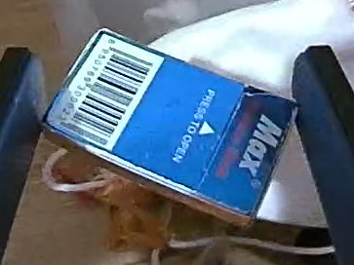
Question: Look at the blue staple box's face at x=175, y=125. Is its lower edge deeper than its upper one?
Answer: No

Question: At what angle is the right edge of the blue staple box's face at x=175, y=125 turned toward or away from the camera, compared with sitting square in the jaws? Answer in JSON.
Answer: {"direction": "none", "degrees": 0}

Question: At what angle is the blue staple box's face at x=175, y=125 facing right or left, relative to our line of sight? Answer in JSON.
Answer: {"direction": "right", "degrees": 1}

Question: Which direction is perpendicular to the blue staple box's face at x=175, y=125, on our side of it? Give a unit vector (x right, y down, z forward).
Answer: [0.02, -0.38, -0.93]

